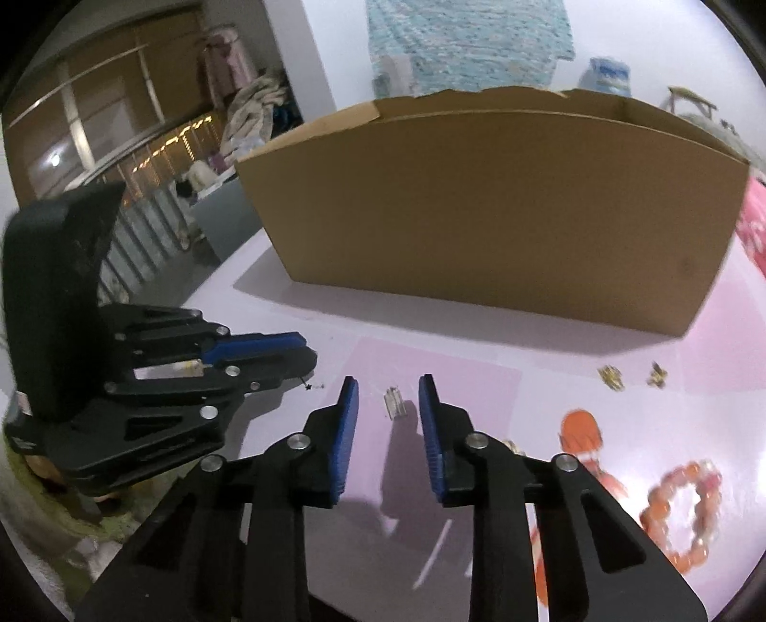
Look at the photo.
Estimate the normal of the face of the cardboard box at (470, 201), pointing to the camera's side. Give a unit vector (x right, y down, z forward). (-0.41, 0.74, -0.53)
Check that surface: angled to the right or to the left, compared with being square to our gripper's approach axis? left
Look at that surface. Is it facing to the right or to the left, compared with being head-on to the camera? left
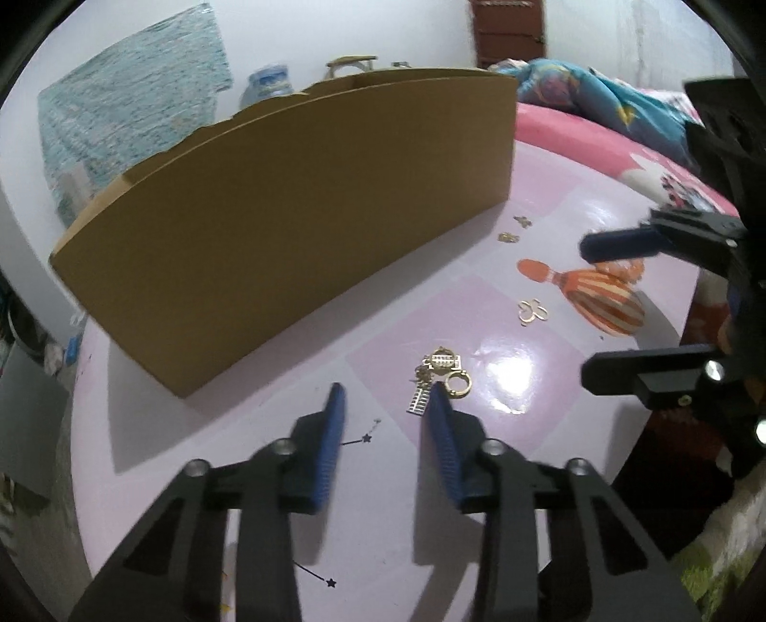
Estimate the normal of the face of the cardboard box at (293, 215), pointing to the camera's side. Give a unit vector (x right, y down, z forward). (0.60, 0.59, -0.54)
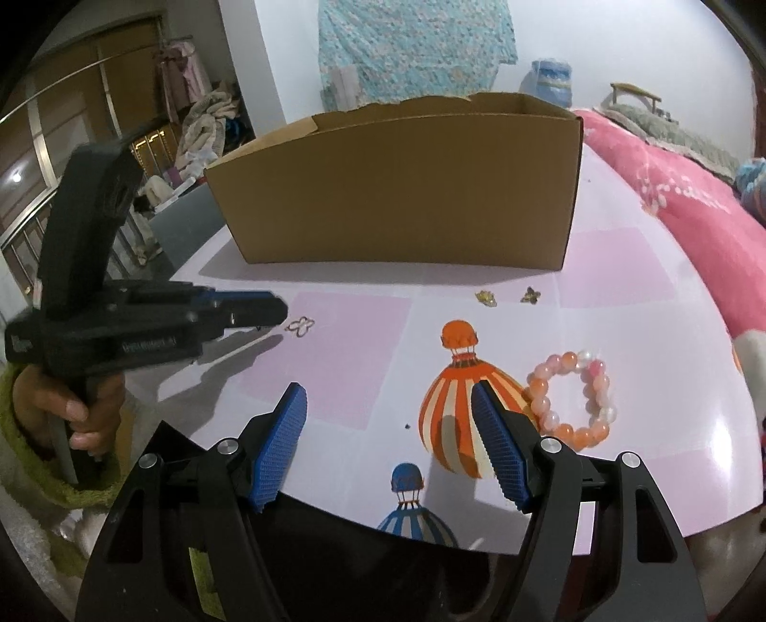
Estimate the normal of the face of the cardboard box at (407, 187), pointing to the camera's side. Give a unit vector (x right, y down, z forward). (-0.27, 0.75, -0.61)
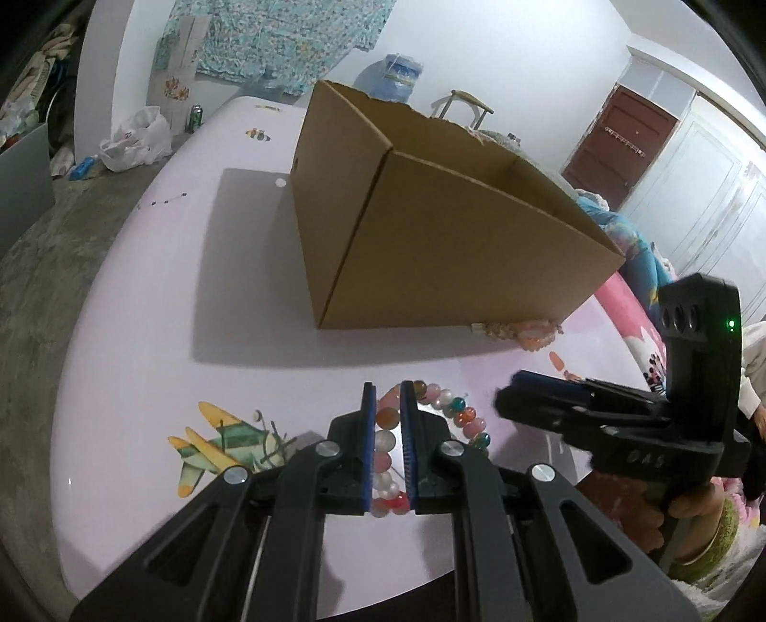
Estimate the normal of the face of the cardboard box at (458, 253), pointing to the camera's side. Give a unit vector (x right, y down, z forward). (0.27, 0.80, -0.54)
